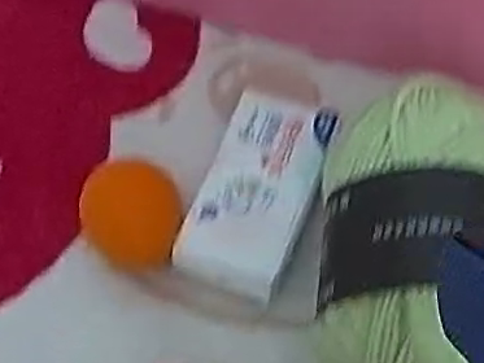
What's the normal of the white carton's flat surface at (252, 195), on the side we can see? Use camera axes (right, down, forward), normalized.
(-0.13, -0.45, -0.89)
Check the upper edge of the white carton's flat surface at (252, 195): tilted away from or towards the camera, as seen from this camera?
away
